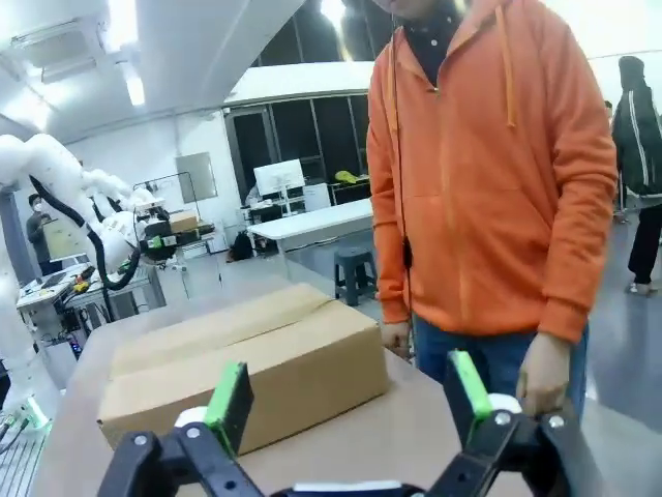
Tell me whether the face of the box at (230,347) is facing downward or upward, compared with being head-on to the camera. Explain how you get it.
Normal (right, down, forward): x=-0.20, y=-0.95, z=-0.23
Result: up
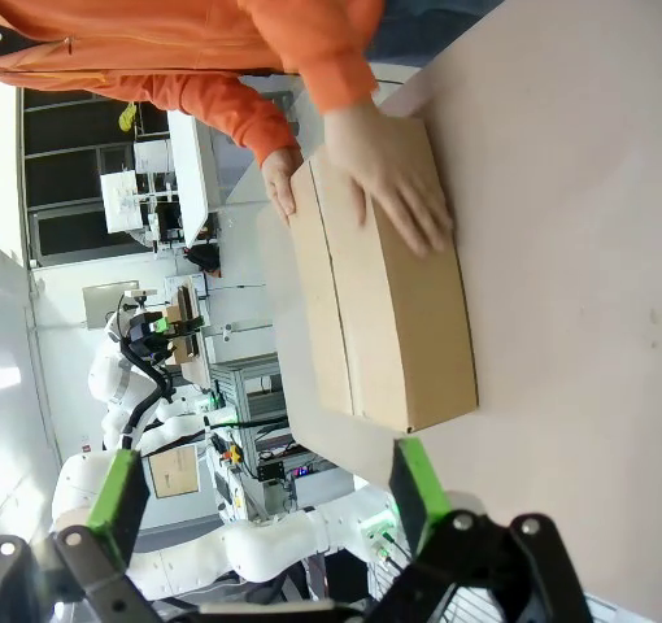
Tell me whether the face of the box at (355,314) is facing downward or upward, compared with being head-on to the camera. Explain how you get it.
Normal (right, down, forward): x=-0.89, y=0.16, z=-0.42
Result: down
